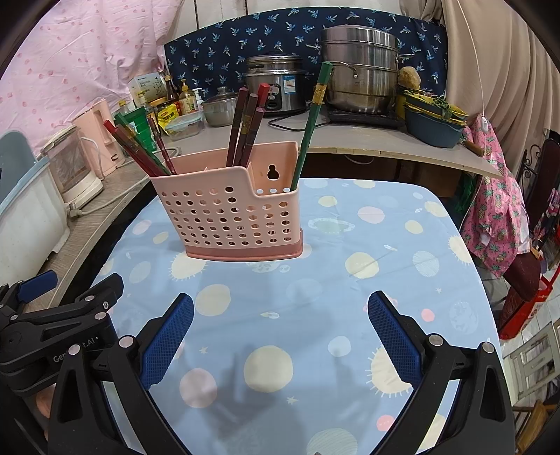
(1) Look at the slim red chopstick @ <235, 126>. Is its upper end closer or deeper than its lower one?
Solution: Closer.
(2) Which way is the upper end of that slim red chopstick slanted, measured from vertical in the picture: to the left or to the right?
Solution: Right.
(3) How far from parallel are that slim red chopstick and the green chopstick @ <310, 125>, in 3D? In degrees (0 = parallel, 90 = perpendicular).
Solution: 7 degrees.
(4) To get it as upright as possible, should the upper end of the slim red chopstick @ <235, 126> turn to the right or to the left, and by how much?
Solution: Turn it left by 19 degrees.
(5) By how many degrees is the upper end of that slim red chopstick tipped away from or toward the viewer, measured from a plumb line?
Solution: Toward by 12 degrees.
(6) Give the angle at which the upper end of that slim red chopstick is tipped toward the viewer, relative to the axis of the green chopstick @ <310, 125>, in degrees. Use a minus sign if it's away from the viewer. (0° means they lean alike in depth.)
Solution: -1
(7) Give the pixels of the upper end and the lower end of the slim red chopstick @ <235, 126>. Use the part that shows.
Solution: <244, 87> and <229, 167>
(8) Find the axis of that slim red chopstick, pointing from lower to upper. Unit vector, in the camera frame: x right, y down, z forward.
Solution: [0.27, -0.64, -0.72]
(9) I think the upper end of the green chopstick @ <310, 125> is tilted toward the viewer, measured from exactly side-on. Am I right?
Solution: Yes.
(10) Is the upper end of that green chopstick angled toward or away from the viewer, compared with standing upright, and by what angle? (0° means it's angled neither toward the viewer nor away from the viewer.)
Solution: Toward by 7 degrees.
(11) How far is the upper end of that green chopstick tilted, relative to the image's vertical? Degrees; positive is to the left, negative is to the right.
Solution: -15
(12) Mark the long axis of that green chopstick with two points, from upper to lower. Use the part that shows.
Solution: <328, 61> and <292, 191>
